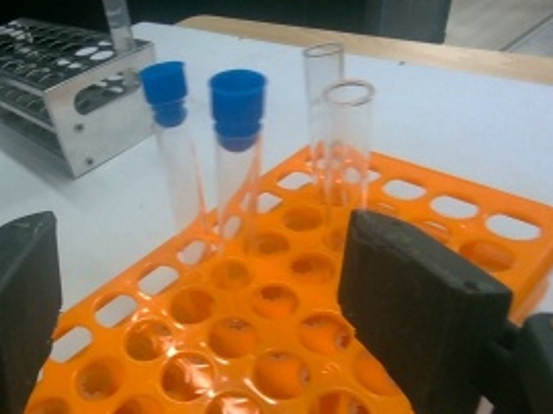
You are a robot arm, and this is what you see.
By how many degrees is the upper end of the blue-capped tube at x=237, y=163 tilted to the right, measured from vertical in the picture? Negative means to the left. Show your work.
Ends: upper x=237, y=70; lower x=237, y=251
Result: 0

